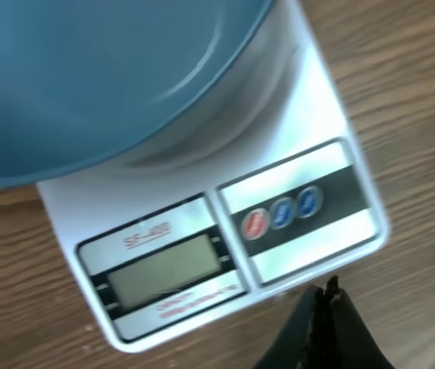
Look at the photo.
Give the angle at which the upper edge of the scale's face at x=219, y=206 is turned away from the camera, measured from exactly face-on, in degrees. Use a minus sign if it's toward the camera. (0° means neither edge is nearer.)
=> -7
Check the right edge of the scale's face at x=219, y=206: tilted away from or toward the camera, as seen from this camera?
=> toward
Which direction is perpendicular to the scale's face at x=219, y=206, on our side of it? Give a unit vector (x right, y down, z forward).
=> x=-0.23, y=0.05, z=-0.97
